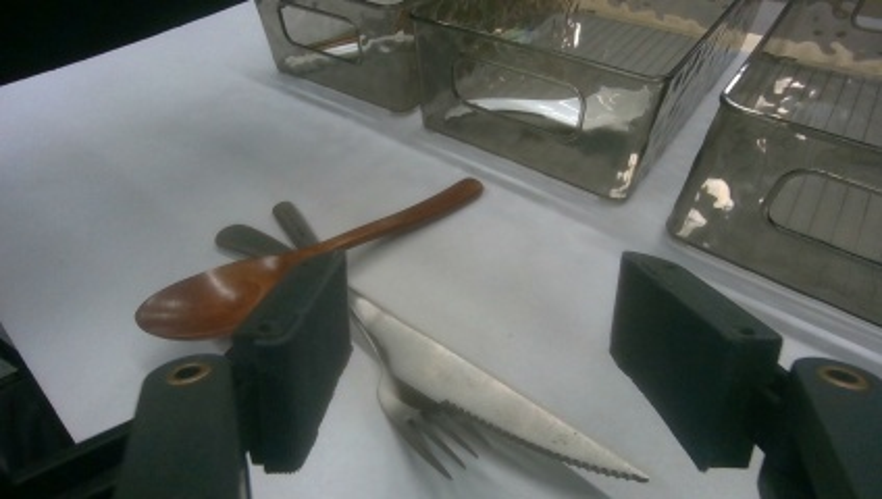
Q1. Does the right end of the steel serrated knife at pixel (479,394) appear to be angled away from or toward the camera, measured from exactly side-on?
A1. Toward the camera

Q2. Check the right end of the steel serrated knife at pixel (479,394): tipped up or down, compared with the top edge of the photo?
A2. Down

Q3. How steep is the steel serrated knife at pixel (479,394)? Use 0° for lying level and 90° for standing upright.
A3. 4°

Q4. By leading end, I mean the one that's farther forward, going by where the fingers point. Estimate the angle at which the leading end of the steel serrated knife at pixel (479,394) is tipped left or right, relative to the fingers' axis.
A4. 56° left

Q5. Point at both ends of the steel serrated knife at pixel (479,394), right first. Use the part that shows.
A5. (643,490) and (339,311)

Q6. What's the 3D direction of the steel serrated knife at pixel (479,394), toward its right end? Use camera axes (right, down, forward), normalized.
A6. x=0.81, y=0.36, z=-0.46

